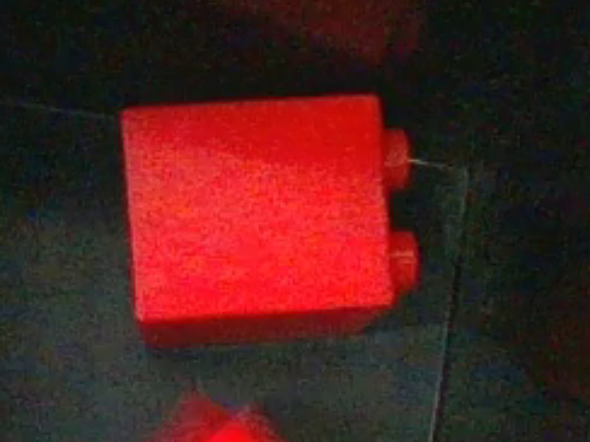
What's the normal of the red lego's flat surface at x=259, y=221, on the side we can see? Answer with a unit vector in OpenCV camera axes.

x=0.11, y=-0.22, z=-0.97

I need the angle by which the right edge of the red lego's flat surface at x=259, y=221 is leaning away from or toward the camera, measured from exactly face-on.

5 degrees away from the camera.

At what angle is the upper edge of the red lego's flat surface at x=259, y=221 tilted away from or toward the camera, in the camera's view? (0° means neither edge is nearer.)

13 degrees away from the camera.

